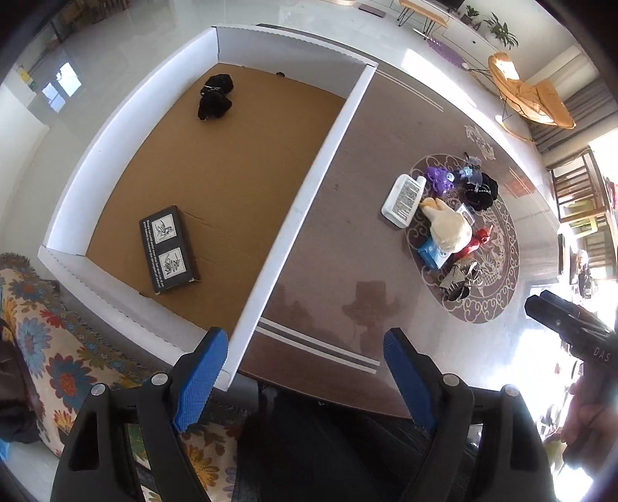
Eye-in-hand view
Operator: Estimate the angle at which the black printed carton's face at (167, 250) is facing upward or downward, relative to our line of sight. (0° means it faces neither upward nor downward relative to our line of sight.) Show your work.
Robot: Normal (right, down, forward): [0.18, -0.18, -0.97]
Result: 11 degrees up
